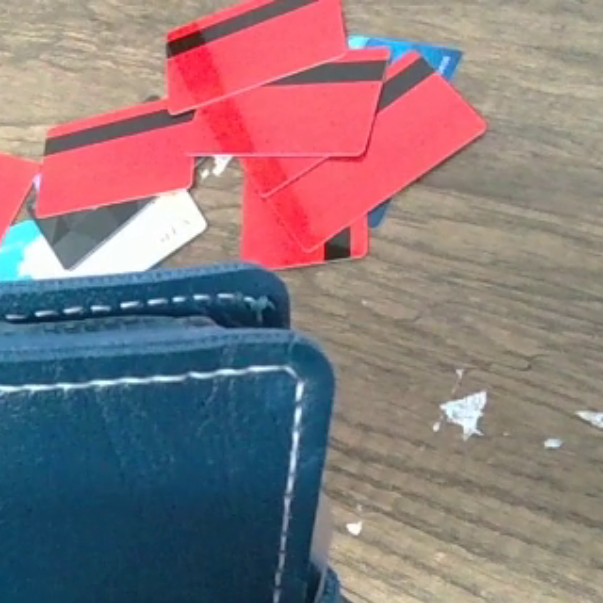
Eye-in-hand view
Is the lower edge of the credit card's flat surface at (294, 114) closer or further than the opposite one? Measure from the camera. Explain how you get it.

Normal (right, down, forward): (-0.25, -0.43, -0.87)
Result: closer

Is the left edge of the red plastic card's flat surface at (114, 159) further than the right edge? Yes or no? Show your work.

Normal (right, down, forward): (-0.25, -0.43, -0.87)
Result: yes

